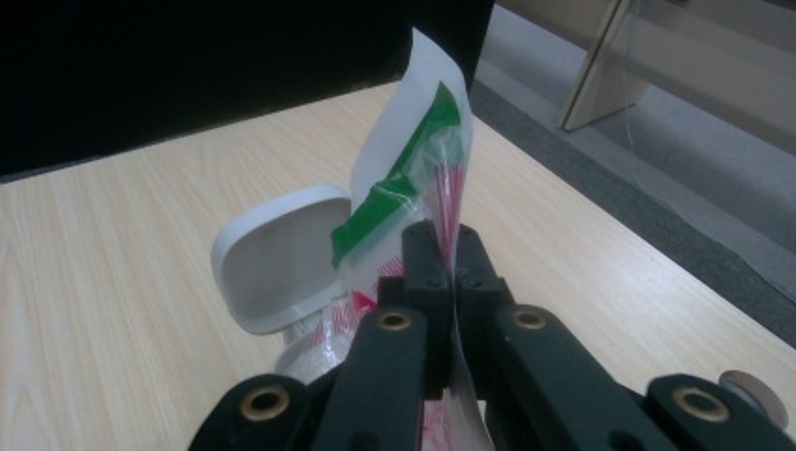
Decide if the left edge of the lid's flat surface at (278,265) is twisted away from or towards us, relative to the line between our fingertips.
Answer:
towards
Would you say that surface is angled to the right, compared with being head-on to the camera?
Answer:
yes
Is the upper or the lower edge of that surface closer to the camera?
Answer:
upper
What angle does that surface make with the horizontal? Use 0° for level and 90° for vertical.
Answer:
87 deg
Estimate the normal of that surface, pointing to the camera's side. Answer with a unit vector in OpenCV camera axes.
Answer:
[0.63, 0.58, -0.52]
